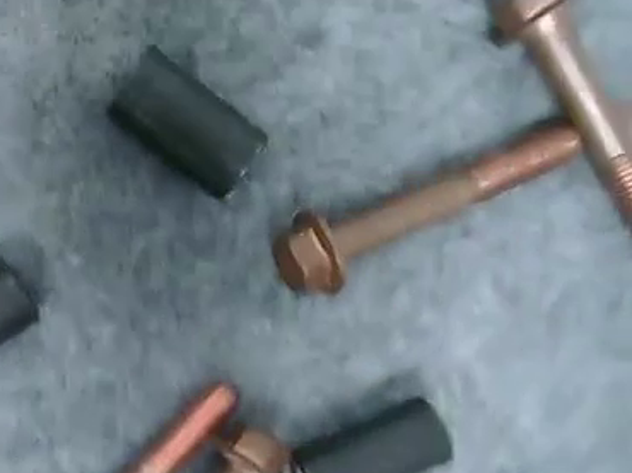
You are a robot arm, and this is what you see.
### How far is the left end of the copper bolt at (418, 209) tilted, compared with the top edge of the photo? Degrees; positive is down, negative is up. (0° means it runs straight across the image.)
23

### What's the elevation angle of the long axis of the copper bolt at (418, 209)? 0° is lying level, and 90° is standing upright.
7°

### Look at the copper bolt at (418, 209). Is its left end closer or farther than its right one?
Closer

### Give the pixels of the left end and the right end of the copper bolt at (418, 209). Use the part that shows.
(277, 269) and (581, 140)

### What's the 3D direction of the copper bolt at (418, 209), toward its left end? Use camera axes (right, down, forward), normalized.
x=-0.85, y=0.35, z=-0.41

